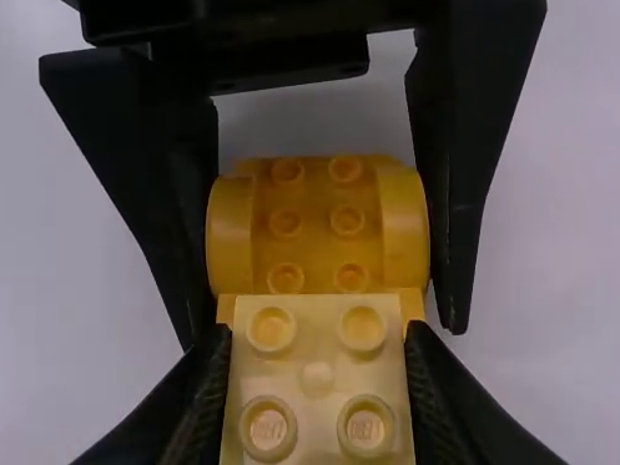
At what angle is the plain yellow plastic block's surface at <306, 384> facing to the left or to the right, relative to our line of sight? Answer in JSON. {"direction": "left", "degrees": 2}
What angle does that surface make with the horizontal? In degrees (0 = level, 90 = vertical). 3°
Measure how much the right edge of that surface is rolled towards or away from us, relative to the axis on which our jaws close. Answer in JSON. {"direction": "none", "degrees": 0}
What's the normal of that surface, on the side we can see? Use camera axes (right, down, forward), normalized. [-0.03, -0.41, -0.91]
